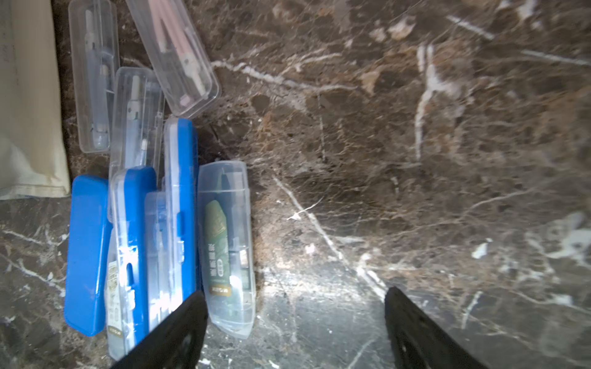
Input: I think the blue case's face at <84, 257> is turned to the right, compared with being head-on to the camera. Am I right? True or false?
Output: false
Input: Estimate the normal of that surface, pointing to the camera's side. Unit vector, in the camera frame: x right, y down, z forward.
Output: (-0.22, 0.06, -0.97)
